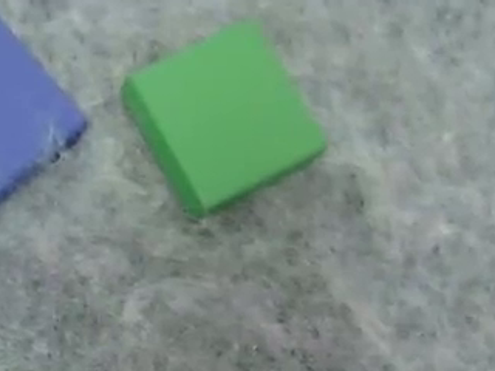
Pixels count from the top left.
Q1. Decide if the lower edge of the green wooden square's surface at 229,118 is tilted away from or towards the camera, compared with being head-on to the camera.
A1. Towards the camera

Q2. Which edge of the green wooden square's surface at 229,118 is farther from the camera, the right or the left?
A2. The right edge

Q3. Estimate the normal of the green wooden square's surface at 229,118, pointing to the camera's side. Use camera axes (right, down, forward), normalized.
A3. [0.43, -0.37, -0.82]

